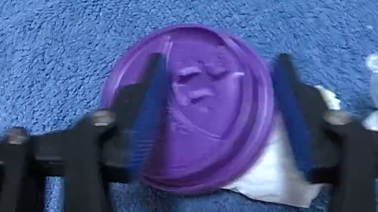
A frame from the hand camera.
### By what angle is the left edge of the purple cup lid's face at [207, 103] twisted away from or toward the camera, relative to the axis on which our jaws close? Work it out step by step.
Normal (right, down, forward): x=-0.25, y=-0.26, z=-0.93
Line between the fingertips: x=1.00, y=0.02, z=-0.09
Result: Away by 10 degrees

